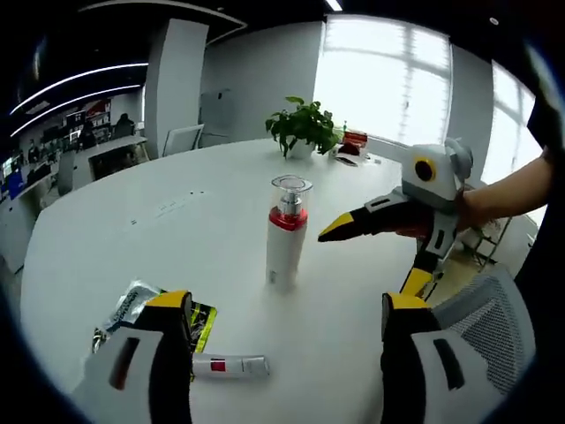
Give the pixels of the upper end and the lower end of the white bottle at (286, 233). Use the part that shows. (293, 175) and (278, 290)
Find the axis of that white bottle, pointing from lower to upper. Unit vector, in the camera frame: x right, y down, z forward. x=0.10, y=-0.90, z=-0.42
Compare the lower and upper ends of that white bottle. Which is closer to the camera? Upper
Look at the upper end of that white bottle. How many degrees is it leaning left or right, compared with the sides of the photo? Right by 7 deg
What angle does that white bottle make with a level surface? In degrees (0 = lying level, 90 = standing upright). 85 deg
